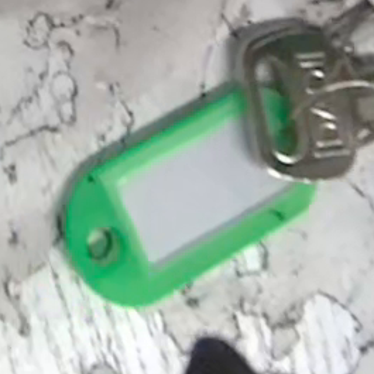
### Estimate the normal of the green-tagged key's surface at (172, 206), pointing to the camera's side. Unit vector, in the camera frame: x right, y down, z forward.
(0.50, 0.20, -0.84)

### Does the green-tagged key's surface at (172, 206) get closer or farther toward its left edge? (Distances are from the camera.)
closer

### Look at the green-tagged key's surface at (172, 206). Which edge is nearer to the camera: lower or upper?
the upper edge

